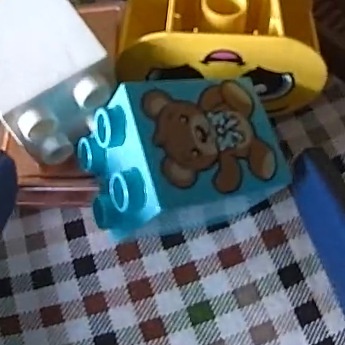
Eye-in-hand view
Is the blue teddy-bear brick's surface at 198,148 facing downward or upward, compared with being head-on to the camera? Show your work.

Normal (right, down, forward): (0.41, -0.36, -0.84)
Result: Upward.

